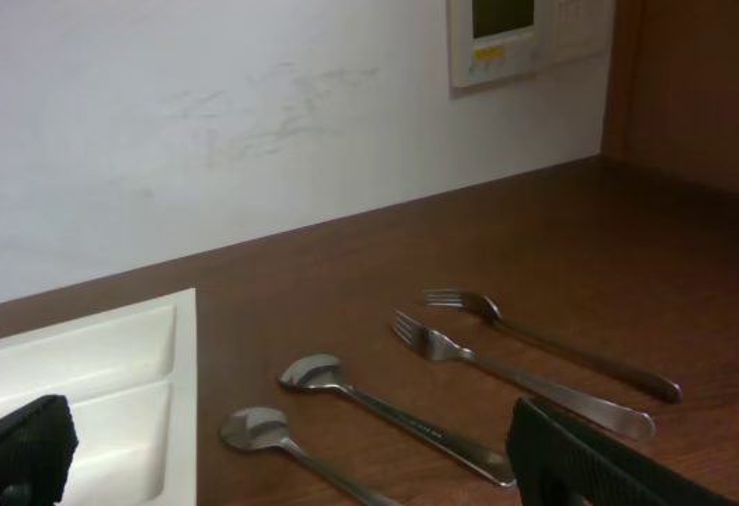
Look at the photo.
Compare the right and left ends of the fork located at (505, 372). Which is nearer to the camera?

Right

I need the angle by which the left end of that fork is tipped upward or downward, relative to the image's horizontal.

Up by 22°

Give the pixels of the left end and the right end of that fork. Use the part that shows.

(390, 326) and (654, 432)

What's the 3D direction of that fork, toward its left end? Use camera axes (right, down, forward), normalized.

x=-0.78, y=-0.22, z=0.58

